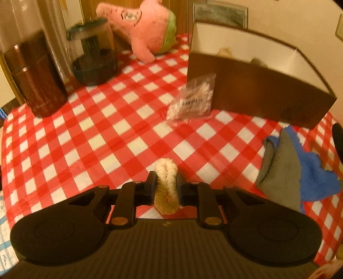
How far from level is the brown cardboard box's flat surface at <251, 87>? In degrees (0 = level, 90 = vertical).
90 deg

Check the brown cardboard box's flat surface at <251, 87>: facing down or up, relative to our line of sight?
down

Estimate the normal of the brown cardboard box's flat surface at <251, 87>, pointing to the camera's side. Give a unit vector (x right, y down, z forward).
[-0.16, 0.83, -0.54]

